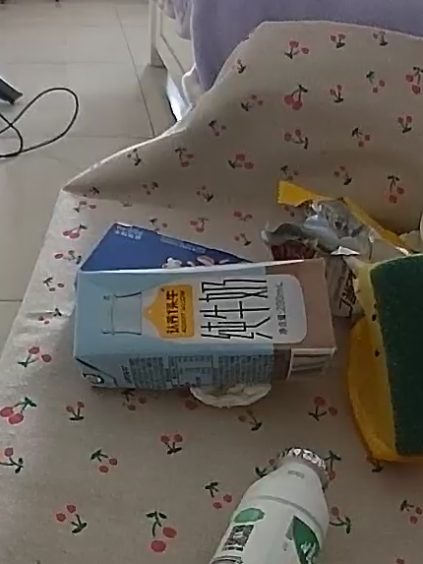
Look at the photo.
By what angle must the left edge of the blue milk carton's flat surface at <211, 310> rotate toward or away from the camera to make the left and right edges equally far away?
0°
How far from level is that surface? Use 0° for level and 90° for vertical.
27°
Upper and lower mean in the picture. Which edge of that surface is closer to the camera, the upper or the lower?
lower
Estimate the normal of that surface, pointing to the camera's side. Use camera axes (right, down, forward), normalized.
[-0.01, -0.48, -0.88]
